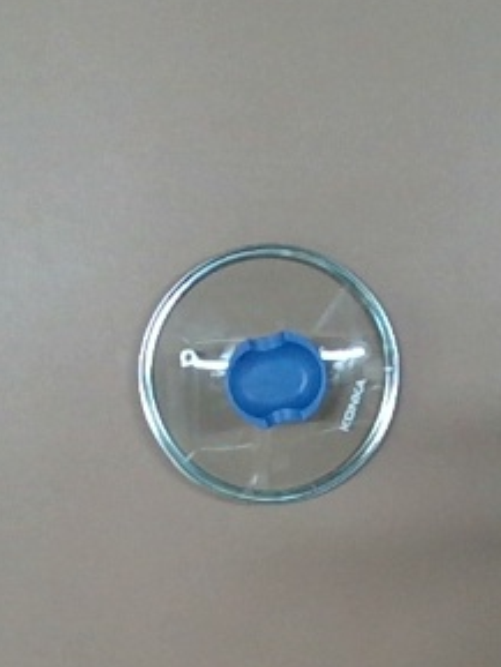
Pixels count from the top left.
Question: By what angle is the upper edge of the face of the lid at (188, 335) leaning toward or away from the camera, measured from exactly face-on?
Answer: 0°

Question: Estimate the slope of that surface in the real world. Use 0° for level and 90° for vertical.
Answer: 0°

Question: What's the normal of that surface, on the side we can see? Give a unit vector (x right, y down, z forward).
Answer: [0.04, -0.01, -1.00]

